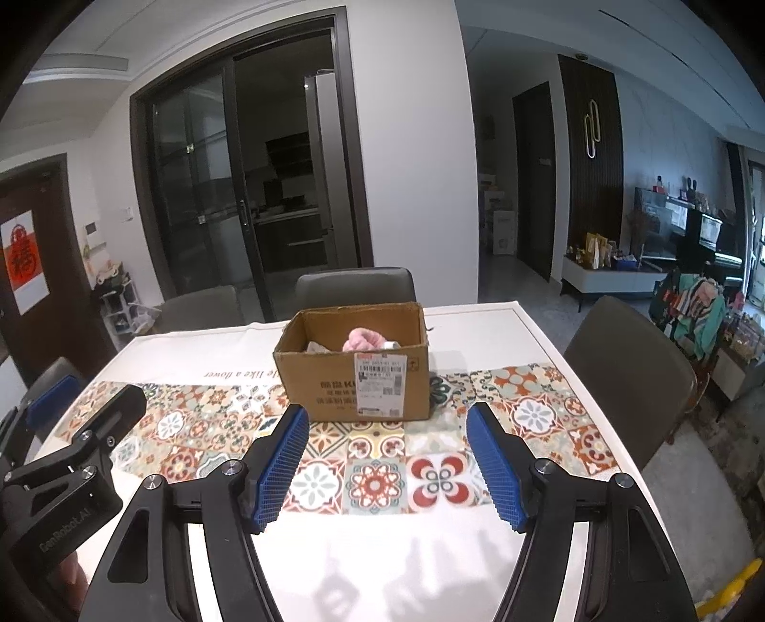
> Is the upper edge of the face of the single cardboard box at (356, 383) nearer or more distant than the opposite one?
Nearer.
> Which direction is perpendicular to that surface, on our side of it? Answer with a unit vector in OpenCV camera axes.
[-0.06, 0.46, -0.89]
